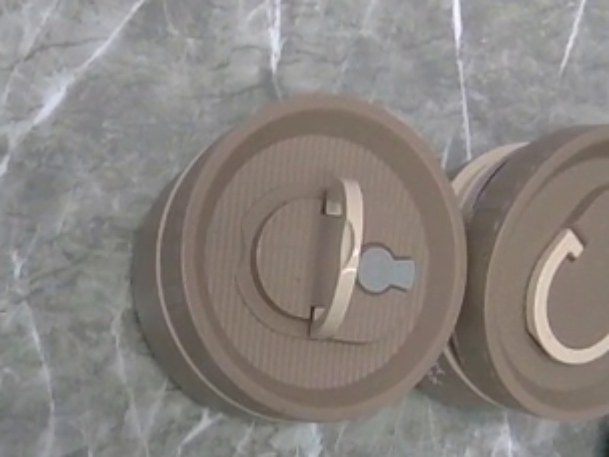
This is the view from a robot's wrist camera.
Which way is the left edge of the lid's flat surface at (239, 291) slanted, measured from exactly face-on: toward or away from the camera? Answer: toward
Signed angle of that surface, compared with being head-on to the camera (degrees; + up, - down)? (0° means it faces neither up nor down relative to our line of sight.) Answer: 5
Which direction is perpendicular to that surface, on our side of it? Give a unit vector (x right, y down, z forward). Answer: (0.45, -0.15, -0.88)
